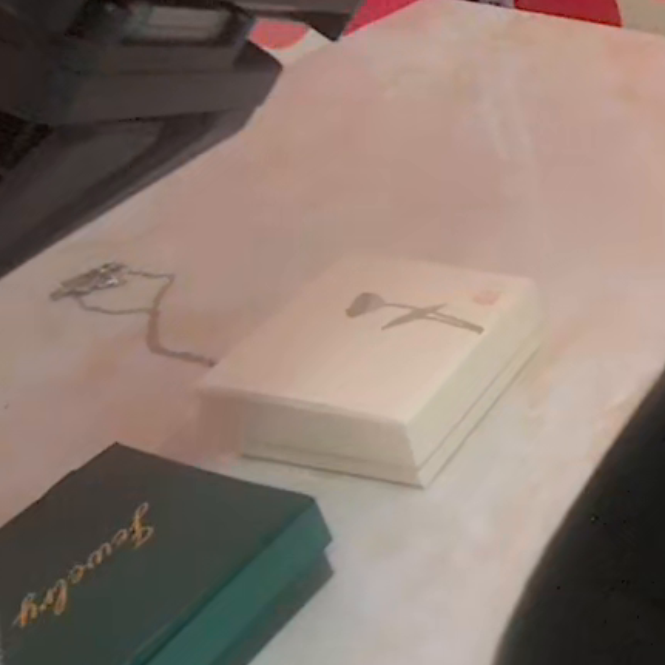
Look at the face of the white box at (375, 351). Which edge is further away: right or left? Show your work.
Normal (right, down, forward): (-0.29, -0.79, -0.54)
Result: left

